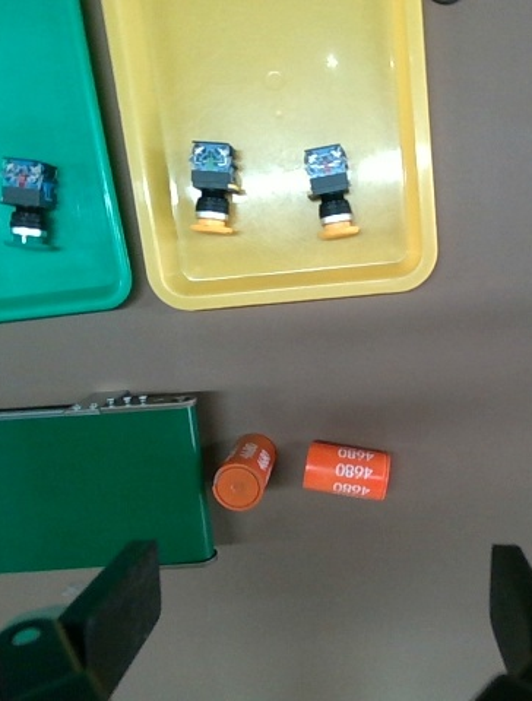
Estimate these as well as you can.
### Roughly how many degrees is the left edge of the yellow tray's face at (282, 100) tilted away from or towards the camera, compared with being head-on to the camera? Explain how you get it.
Normal (right, down, forward): (-0.17, 0.21, -0.96)
Result: 8 deg away from the camera.

